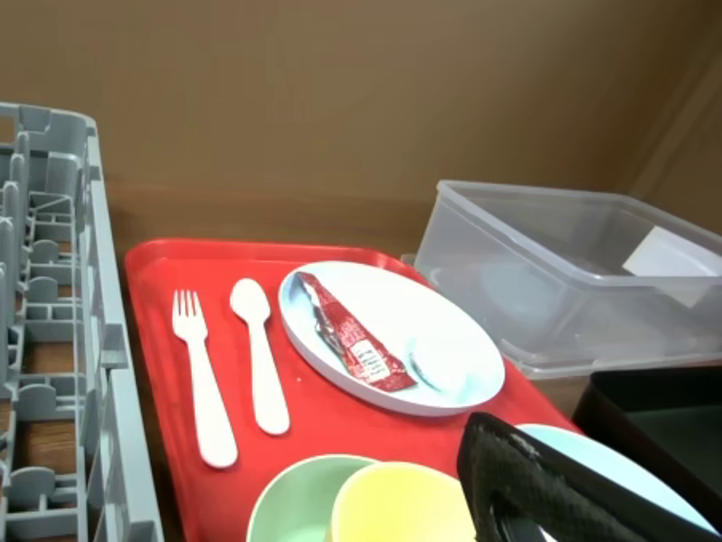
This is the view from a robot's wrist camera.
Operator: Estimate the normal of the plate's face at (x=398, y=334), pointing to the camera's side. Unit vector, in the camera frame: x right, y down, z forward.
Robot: (0.31, -0.85, -0.42)
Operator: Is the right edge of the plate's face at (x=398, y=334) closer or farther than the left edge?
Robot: Farther
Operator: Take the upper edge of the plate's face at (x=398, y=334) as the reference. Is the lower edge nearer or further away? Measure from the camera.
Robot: Nearer
